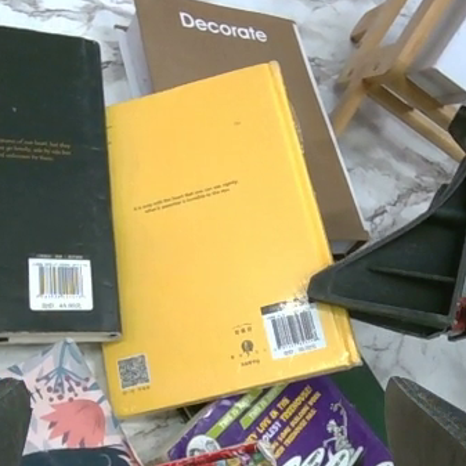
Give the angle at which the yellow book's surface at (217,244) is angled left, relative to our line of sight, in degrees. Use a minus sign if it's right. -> 9
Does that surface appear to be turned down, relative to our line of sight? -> No.
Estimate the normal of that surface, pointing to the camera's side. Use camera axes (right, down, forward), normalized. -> (-0.12, -0.39, -0.91)
